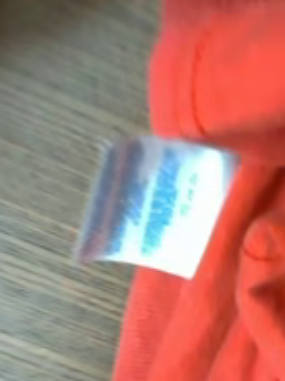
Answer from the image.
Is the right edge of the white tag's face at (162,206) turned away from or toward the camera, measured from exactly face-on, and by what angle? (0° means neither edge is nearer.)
10° toward
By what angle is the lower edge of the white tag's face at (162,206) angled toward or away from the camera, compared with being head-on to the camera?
10° away
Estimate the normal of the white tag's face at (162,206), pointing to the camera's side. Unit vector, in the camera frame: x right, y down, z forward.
(-0.20, 0.14, -0.97)
